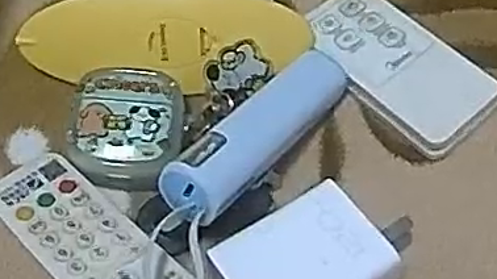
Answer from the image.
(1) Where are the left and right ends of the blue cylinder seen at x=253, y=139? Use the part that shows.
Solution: x=169, y=215 and x=334, y=61
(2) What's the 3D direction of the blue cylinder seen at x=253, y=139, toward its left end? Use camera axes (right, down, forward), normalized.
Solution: (-0.55, 0.53, -0.64)
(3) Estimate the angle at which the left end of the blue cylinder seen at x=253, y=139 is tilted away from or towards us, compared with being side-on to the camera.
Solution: Towards by 41°
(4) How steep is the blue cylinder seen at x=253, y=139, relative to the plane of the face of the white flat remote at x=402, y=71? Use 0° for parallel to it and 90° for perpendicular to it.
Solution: 17°
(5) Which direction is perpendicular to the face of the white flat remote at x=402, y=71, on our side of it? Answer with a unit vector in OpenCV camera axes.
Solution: (-0.10, -0.56, -0.83)
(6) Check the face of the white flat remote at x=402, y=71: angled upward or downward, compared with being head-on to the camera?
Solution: Up
